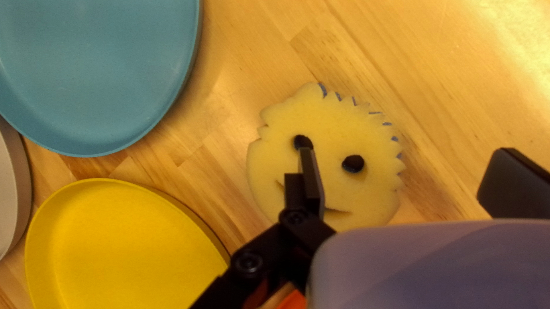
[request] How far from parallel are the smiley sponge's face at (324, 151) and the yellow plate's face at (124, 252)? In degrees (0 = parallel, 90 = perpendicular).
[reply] 1°.
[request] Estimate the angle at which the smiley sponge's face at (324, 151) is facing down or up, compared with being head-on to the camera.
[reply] 10° down.
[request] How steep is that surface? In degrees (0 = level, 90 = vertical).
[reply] 1°.
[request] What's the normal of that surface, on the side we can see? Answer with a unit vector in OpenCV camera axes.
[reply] x=-0.27, y=0.18, z=-0.95
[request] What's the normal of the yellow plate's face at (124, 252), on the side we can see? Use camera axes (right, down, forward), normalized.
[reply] x=-0.28, y=0.19, z=-0.94
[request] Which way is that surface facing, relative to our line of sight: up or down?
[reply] Down.
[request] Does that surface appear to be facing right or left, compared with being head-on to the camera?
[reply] Left.
